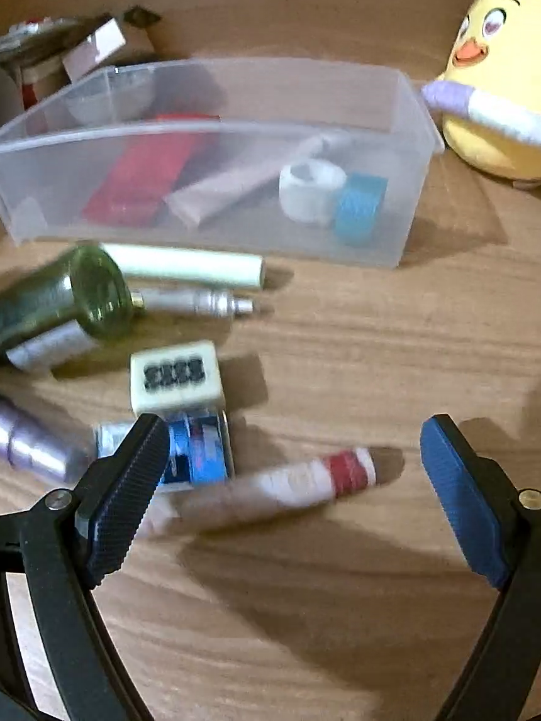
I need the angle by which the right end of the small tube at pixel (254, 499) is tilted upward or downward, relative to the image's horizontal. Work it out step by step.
Ends: right (373, 463); left (132, 524)
Result: 14 deg upward
